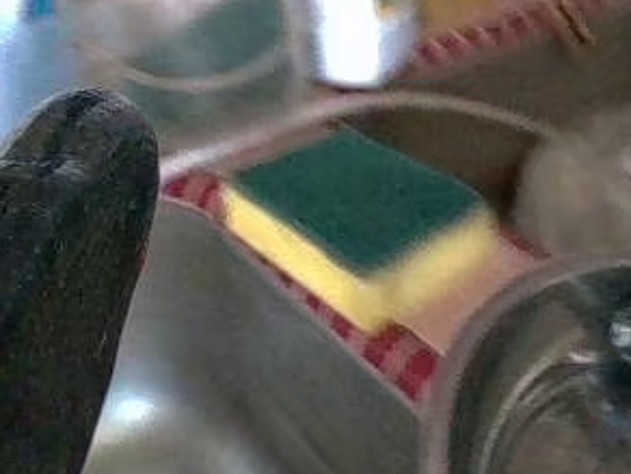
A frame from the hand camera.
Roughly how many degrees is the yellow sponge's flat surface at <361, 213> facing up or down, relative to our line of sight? 53 degrees up
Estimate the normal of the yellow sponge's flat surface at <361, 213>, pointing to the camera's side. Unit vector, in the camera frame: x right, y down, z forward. (-0.06, -0.78, -0.62)
